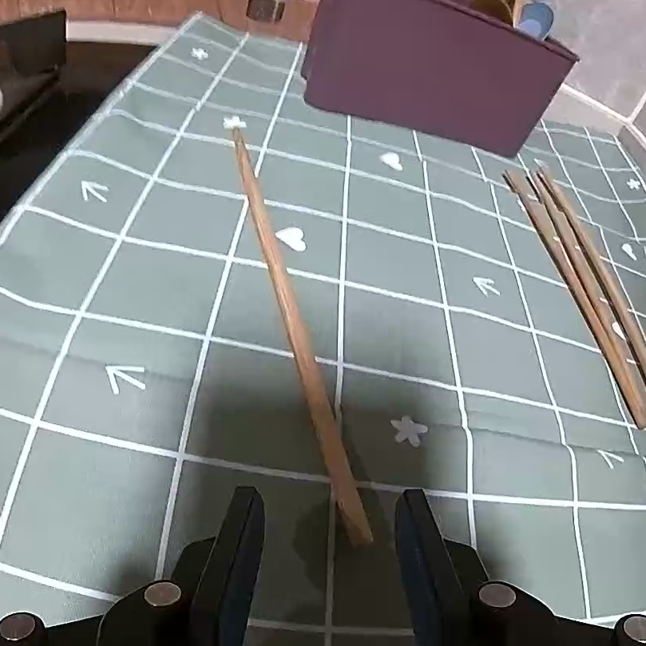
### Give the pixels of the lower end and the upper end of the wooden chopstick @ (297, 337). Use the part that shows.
(363, 545) and (234, 129)

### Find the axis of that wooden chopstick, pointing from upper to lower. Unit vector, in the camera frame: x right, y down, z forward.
x=0.27, y=0.75, z=-0.60

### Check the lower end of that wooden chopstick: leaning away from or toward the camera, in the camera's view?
toward the camera

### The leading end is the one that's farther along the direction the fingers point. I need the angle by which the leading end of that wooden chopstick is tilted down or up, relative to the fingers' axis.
42° up

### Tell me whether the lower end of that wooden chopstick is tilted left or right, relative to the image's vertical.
right

